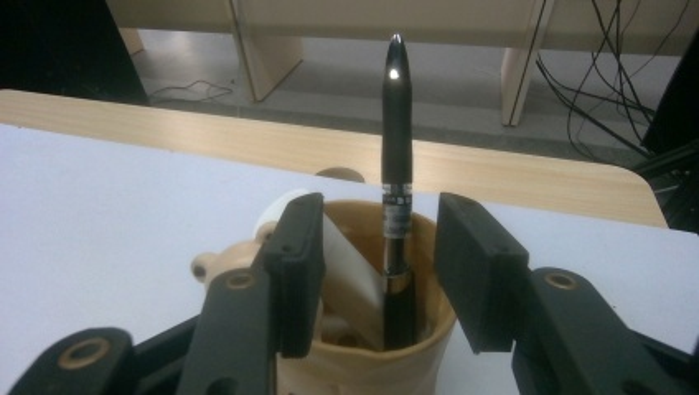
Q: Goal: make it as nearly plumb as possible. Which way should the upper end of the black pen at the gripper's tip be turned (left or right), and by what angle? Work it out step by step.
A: Ends: upper (398, 35); lower (396, 350)
Axis, lower to upper (right, down, forward): [-0.02, -0.99, -0.17]
Up: [-0.05, -0.73, -0.68]
Result: Turn it 3 degrees right.
